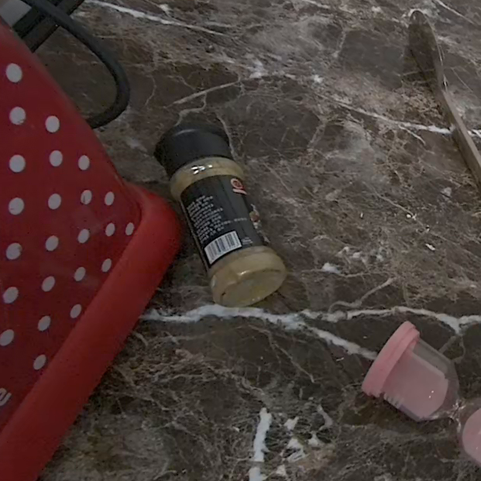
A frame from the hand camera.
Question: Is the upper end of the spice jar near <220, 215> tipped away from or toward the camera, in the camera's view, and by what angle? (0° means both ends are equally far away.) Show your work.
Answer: Ends: upper <182, 123>; lower <256, 302>
Axis, lower to upper (right, down, forward): x=-0.33, y=-0.82, z=0.47
Result: 32 degrees away

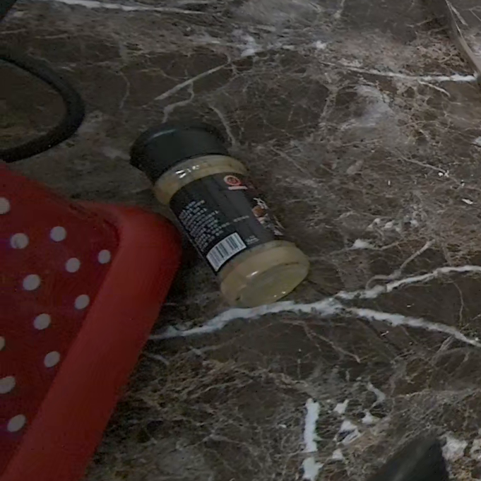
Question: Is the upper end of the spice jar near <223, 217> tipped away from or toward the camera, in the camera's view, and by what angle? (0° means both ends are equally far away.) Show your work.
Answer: Ends: upper <164, 124>; lower <276, 300>
Axis, lower to upper (right, down, forward): x=-0.41, y=-0.78, z=0.48
Result: 31 degrees away

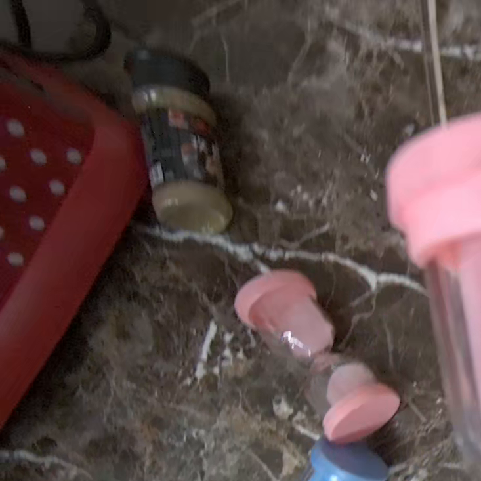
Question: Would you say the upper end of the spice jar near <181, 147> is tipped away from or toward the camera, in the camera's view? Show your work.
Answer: Ends: upper <163, 51>; lower <197, 232>
Axis, lower to upper (right, down, forward): x=-0.07, y=-0.90, z=0.44
Result: away

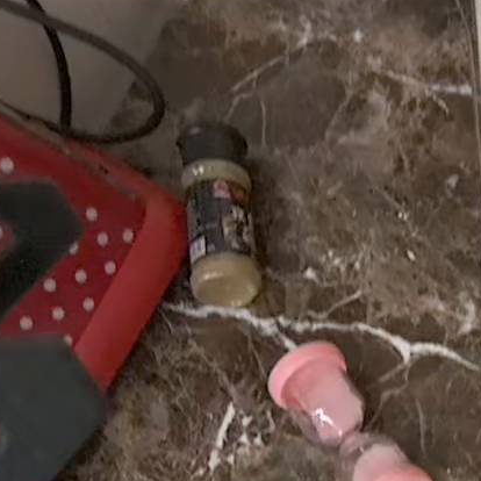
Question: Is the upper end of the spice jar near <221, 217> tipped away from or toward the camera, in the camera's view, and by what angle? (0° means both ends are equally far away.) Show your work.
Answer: Ends: upper <211, 122>; lower <230, 308>
Axis, lower to upper (right, down, forward): x=-0.06, y=-0.86, z=0.50
Result: 32 degrees away

